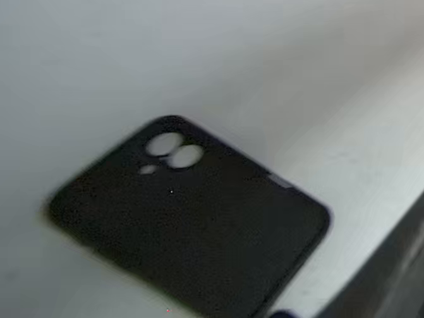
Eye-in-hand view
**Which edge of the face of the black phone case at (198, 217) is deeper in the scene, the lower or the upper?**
upper

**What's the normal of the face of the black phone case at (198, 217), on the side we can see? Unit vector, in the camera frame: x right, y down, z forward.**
x=-0.09, y=-0.54, z=-0.83

